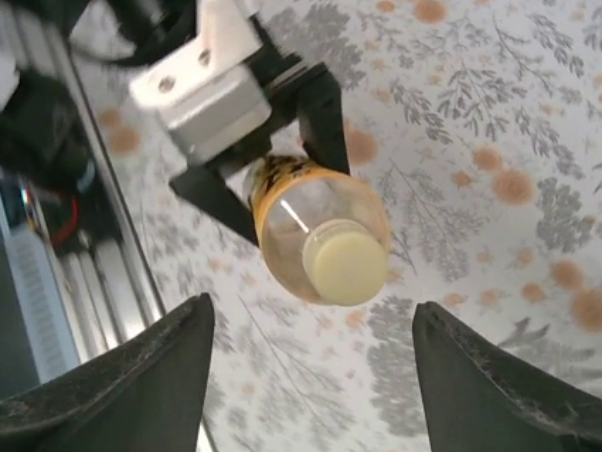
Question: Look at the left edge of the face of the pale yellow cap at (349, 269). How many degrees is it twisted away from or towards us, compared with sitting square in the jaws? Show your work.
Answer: Normal (right, down, forward): (0.14, 0.15, -0.98)
Line between the fingertips: (1.00, 0.00, -0.03)
Result: 10 deg towards.

